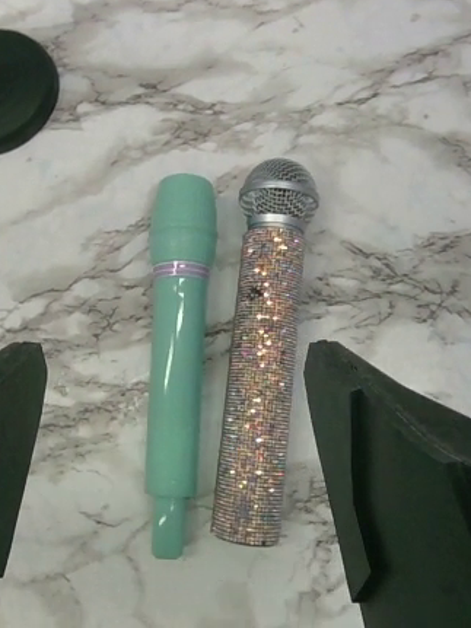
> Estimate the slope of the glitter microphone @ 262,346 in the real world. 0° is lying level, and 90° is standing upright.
4°
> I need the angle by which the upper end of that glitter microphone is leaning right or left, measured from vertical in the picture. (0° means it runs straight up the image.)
5° right
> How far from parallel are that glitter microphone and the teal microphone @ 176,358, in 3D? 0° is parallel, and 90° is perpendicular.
4°
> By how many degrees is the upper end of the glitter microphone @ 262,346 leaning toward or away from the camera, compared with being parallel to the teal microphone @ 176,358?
0°
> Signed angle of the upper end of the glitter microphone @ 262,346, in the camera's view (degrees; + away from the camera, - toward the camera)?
5
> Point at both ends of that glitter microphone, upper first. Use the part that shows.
279,159 and 244,544
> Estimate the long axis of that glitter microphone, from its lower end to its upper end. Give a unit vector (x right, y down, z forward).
x=0.10, y=-0.99, z=0.14
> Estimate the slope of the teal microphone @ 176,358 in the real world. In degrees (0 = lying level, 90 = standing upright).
4°
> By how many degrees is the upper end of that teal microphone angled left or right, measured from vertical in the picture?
3° right
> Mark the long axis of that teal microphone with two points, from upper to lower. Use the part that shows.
186,173 and 165,558
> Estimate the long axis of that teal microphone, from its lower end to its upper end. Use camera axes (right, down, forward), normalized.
x=0.04, y=-0.99, z=0.14
